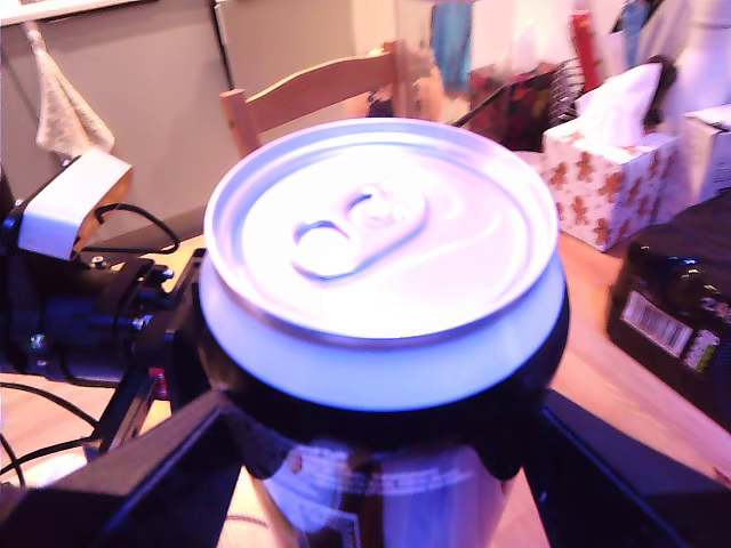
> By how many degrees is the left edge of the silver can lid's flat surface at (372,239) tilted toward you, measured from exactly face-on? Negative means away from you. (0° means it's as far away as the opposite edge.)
-2
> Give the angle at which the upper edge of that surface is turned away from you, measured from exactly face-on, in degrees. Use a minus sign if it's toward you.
46
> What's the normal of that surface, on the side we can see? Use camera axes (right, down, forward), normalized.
(-0.03, -0.67, -0.74)
